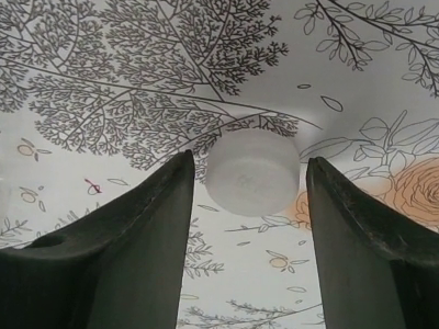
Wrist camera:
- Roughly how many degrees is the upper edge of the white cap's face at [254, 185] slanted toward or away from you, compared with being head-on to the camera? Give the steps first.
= Normal (right, down, forward): [-0.13, 0.66, -0.74]
Result: Toward me by 44°
